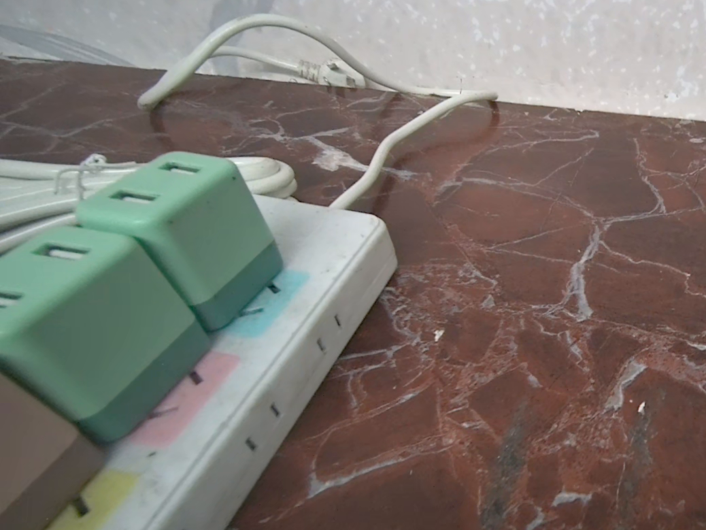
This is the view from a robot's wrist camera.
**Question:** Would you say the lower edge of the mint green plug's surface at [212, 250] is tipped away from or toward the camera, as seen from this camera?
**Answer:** Away from the camera.

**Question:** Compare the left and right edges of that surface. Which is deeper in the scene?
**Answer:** The right edge.

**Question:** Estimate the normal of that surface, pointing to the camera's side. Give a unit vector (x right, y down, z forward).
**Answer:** [0.85, 0.12, -0.51]

